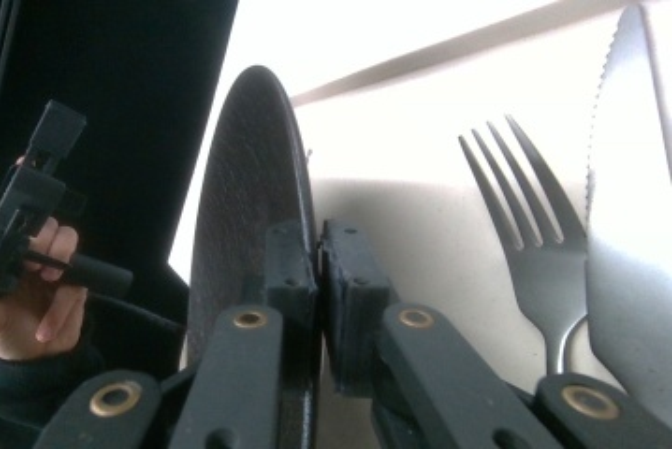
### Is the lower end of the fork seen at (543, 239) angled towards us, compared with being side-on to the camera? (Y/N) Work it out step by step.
Ends: lower (561, 374); upper (526, 112)
Axis, upper to lower (right, down, forward): (-0.03, 0.95, -0.31)
Result: Y

